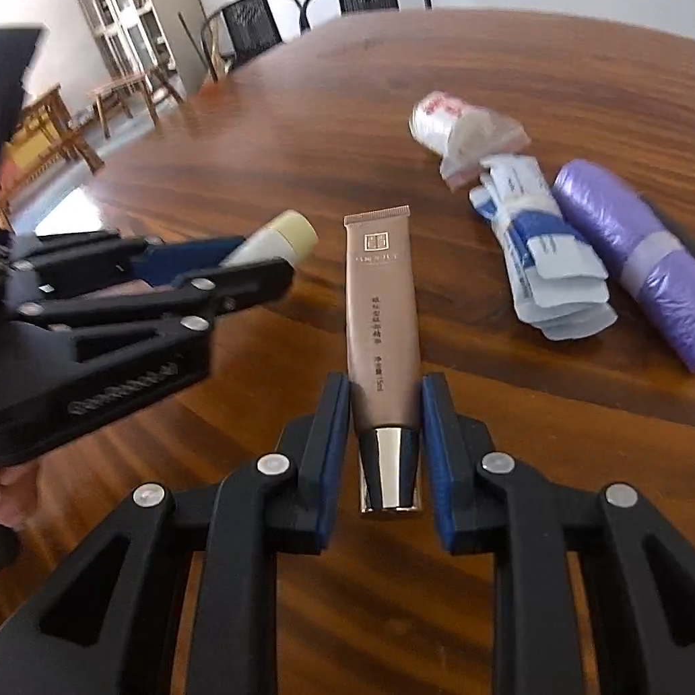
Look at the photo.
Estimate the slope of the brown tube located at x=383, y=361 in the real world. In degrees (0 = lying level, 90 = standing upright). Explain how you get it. Ends: lower x=392, y=513; upper x=375, y=206
Axis, upper to lower (right, down, forward): [0.00, 0.86, -0.51]
Up: [-0.25, -0.54, -0.80]
Result: 3 degrees
